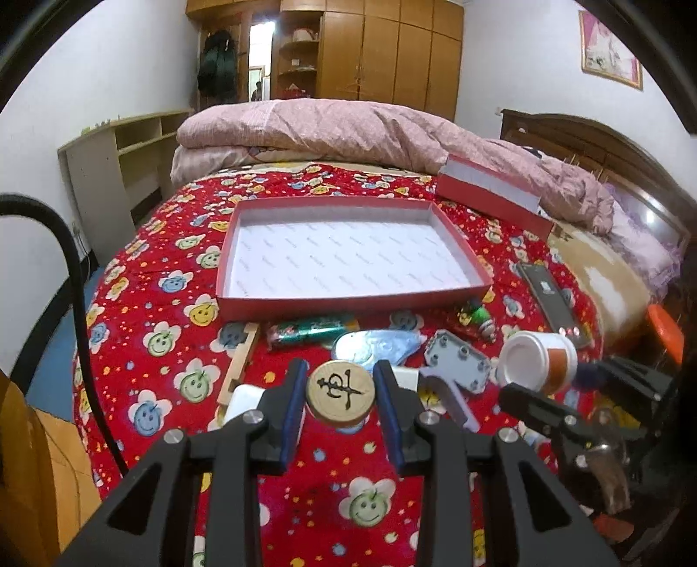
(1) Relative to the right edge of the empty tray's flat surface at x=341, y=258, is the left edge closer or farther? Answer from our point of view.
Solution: Closer
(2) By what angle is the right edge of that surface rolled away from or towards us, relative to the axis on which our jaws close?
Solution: Away by 5°
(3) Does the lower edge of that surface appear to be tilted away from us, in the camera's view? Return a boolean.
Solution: False
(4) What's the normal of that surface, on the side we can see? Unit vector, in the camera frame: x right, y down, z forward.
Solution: x=0.13, y=-0.70, z=-0.70
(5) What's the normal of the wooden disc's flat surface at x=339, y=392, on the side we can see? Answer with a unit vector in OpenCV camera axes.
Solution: x=0.04, y=-0.57, z=-0.82
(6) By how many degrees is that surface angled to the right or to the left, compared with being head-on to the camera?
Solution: Right by 1°
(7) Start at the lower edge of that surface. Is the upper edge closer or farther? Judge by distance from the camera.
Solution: Farther
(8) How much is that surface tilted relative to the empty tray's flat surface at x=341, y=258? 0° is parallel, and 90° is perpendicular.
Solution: 11°
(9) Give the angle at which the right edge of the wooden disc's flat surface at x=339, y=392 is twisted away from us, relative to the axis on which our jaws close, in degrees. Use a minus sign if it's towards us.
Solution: -1
